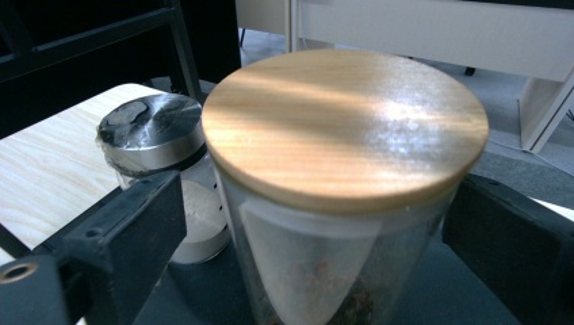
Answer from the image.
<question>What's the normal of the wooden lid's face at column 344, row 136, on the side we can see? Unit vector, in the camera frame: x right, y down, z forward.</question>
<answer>(-0.04, -0.75, -0.67)</answer>
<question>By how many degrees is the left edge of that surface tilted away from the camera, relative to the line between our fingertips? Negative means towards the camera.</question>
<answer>3</answer>
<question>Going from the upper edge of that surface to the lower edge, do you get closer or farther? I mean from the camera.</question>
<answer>Closer</answer>
